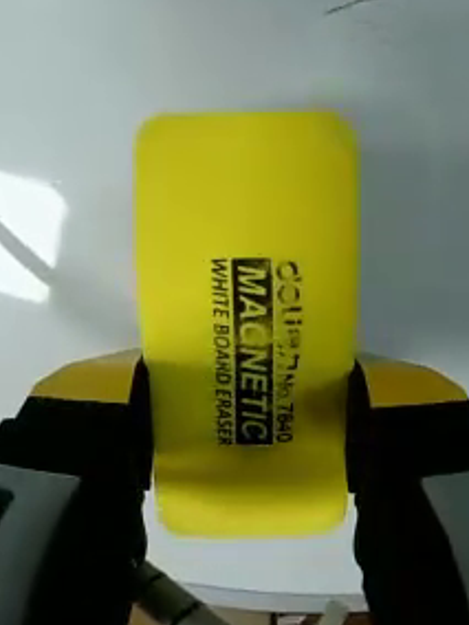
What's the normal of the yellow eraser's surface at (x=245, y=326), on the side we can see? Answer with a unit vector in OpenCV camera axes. (-0.04, 0.23, -0.97)
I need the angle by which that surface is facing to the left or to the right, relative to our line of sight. To the left by 1°.
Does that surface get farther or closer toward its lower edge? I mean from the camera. Farther.
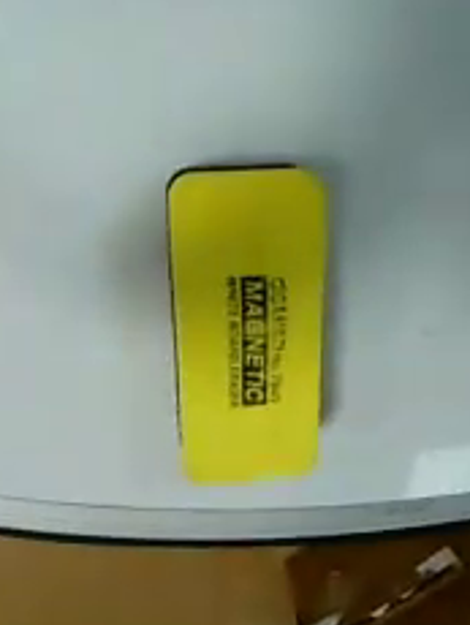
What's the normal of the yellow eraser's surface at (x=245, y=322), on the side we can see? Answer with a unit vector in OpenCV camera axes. (0.10, 0.32, -0.94)
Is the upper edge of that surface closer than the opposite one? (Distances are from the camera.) Yes.
